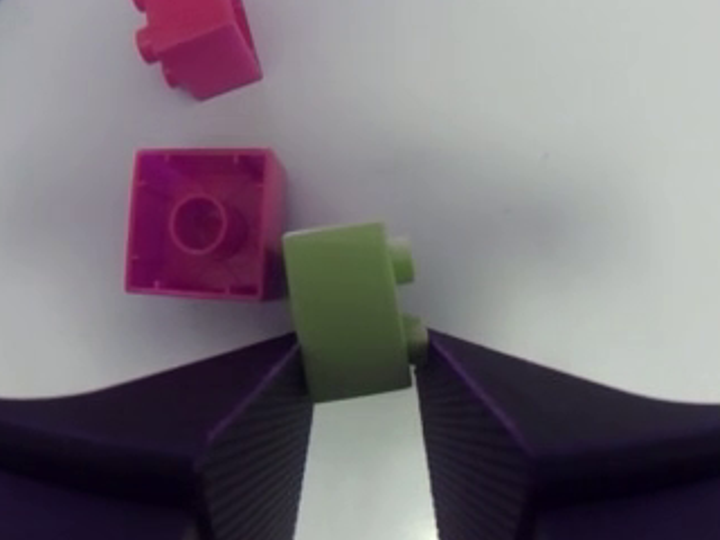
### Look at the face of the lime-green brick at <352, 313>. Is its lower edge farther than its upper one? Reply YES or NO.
YES

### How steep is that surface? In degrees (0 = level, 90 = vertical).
9 deg

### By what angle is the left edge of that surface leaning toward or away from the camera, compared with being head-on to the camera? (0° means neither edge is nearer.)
0 deg

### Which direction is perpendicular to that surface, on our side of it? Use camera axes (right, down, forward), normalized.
(0.01, 0.12, -0.99)

